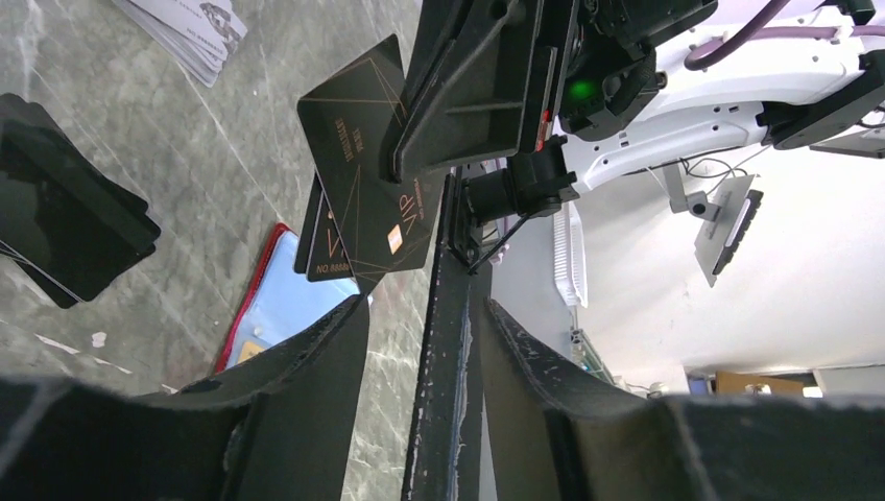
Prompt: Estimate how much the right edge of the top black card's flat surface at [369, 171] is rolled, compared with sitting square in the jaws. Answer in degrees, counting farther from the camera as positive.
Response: 63

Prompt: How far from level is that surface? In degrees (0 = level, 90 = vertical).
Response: 27°

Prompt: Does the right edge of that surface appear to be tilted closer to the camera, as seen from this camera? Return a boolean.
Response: false

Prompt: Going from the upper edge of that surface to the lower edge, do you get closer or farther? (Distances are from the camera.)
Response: farther

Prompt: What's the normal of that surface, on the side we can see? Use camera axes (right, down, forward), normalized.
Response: [0.89, 0.22, -0.40]

